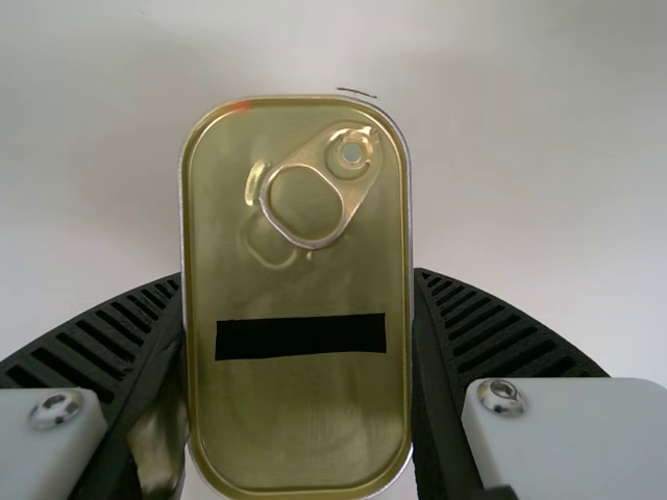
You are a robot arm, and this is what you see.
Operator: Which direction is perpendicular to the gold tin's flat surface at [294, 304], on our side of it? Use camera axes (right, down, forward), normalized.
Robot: [0.05, -0.01, -1.00]
